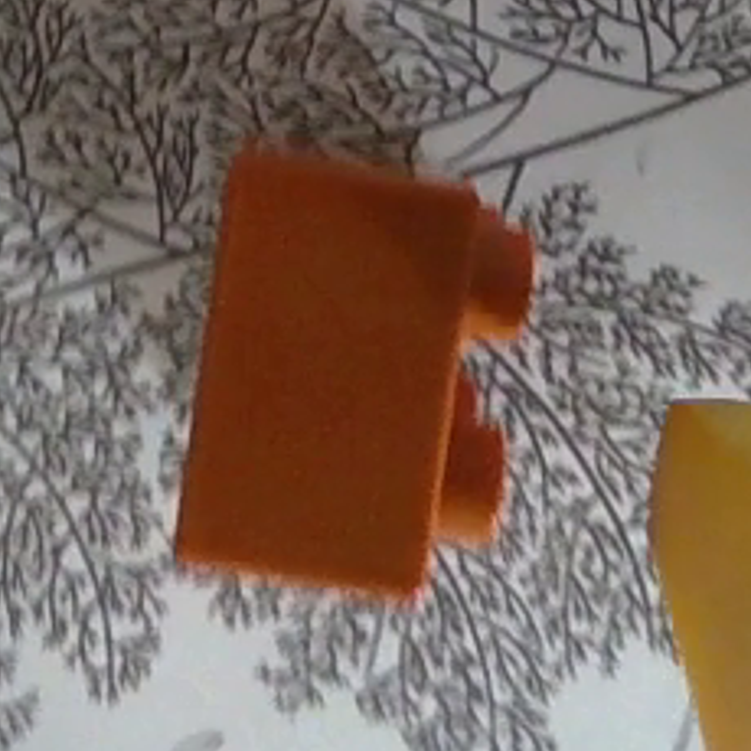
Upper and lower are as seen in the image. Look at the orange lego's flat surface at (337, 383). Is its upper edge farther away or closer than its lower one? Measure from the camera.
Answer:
closer
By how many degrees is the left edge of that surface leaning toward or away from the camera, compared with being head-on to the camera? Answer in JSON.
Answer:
{"direction": "toward", "degrees": 1}
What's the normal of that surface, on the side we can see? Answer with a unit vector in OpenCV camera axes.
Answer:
[0.04, 0.23, -0.97]
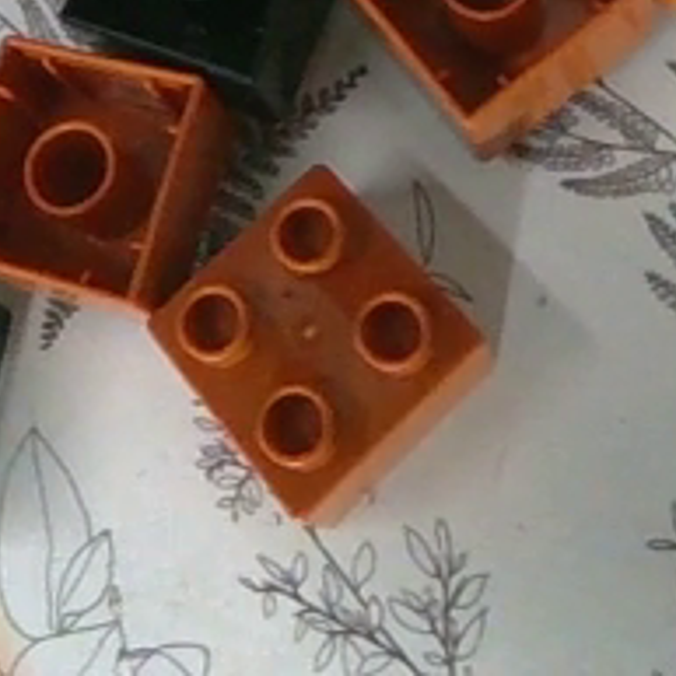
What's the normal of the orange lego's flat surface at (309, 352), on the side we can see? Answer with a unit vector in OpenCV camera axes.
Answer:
[-0.17, -0.17, -0.97]
